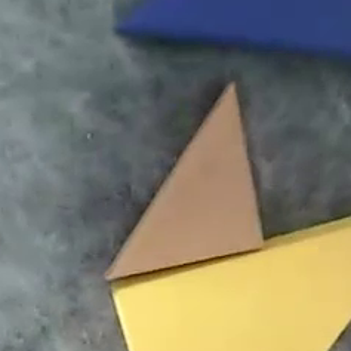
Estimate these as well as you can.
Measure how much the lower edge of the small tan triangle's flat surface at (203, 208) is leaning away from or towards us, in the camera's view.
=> away by 7°
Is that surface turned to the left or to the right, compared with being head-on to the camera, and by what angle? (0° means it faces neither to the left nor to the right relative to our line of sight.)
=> right by 7°
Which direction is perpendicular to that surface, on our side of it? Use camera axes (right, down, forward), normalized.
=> [0.08, 0.08, -0.99]
